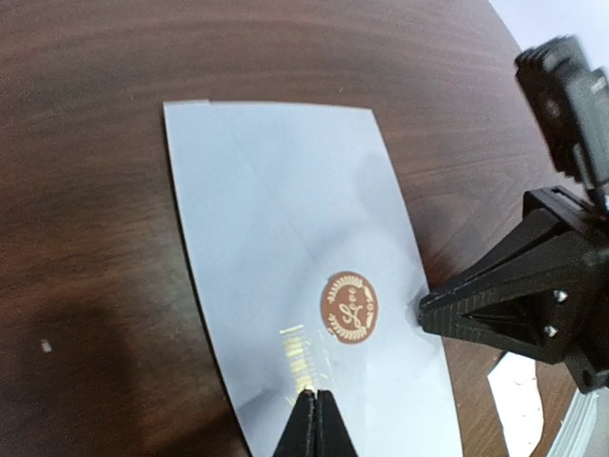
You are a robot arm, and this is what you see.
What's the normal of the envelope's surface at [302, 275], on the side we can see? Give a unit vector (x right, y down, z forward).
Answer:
x=0.45, y=-0.26, z=-0.85
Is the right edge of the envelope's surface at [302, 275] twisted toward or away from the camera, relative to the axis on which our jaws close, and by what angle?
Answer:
29 degrees away from the camera
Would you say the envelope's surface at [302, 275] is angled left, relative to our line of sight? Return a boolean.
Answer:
false
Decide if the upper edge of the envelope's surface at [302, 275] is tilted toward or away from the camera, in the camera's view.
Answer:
away from the camera
